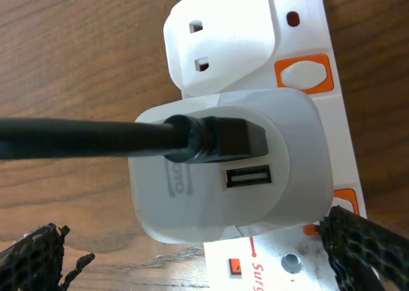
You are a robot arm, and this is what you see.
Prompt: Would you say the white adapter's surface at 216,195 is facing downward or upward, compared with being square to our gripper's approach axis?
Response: upward

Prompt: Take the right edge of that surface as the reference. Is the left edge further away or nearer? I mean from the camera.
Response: further away

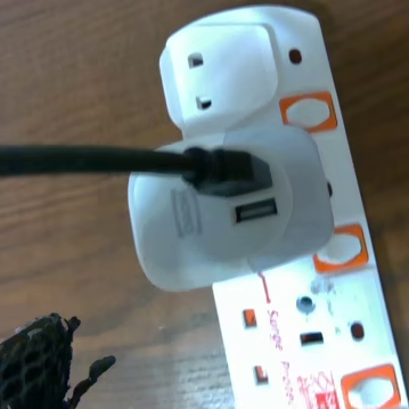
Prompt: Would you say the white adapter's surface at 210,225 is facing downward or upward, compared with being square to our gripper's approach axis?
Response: upward

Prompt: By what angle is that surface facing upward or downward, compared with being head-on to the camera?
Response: downward by 3 degrees

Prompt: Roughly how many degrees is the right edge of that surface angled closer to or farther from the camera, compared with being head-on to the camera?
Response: closer to the camera by 18 degrees

